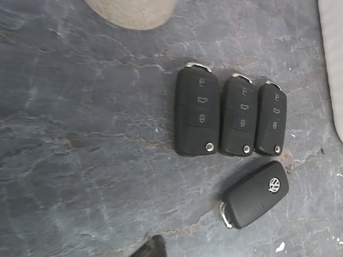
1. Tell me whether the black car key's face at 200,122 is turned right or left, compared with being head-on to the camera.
right
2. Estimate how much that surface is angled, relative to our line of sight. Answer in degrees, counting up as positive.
7
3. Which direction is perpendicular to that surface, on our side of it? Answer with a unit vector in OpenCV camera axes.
[0.25, -0.09, -0.97]
